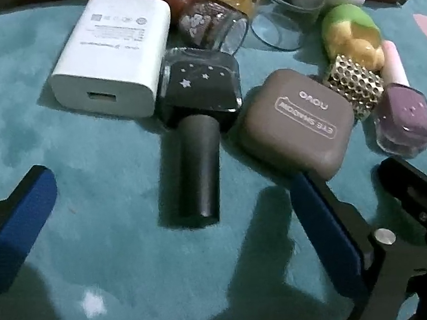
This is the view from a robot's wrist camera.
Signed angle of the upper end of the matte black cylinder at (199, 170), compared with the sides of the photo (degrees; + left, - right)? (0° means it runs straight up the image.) 2
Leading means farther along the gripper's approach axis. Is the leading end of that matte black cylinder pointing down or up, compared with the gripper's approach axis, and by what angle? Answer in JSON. {"direction": "up", "degrees": 38}
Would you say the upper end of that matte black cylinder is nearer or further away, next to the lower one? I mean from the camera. further away
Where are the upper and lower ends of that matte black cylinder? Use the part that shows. (197, 114) and (201, 226)
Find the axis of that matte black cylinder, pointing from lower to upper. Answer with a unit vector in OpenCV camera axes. x=-0.06, y=-0.92, z=0.39
